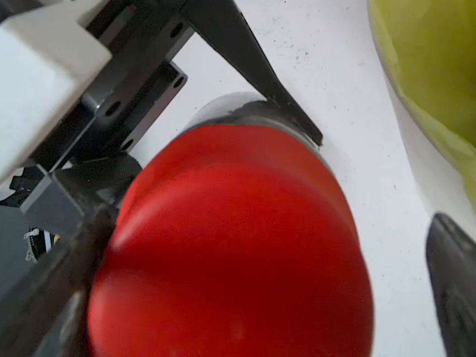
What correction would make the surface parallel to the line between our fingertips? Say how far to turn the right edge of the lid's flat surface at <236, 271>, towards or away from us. turn it towards us by 3 deg
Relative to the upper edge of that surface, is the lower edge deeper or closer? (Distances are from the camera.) deeper
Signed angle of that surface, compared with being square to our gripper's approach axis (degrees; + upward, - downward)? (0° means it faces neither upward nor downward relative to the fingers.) 35
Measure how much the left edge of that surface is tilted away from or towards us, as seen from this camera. away from us by 1 deg
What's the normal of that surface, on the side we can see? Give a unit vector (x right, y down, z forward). (-0.02, 0.22, -0.97)
